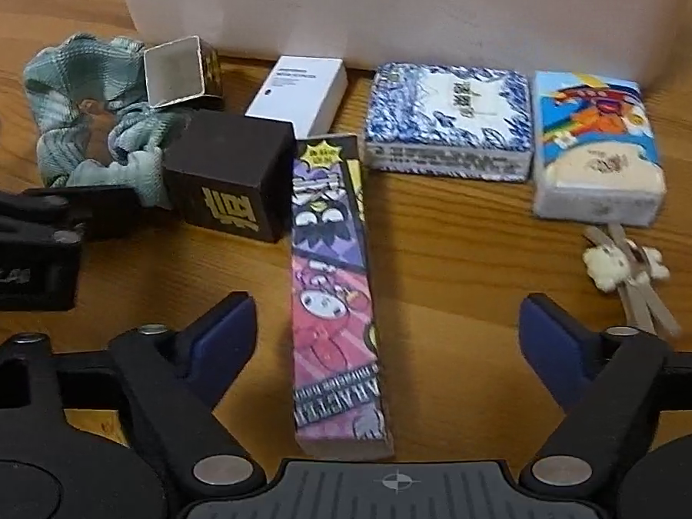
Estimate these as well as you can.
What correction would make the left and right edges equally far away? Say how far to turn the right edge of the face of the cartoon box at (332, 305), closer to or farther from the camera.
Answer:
Turn it 4° farther from the camera
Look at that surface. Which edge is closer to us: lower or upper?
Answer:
Lower
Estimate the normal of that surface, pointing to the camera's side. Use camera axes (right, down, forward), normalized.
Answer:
(-0.04, -0.56, -0.82)
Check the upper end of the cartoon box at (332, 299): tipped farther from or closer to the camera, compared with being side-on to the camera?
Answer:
Farther
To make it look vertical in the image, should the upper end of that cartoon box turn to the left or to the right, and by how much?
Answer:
Turn it 3° right
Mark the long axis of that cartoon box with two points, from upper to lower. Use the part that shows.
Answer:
(324, 135) and (343, 461)
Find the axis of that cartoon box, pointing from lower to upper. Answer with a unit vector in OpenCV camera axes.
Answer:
(-0.06, -0.82, 0.57)
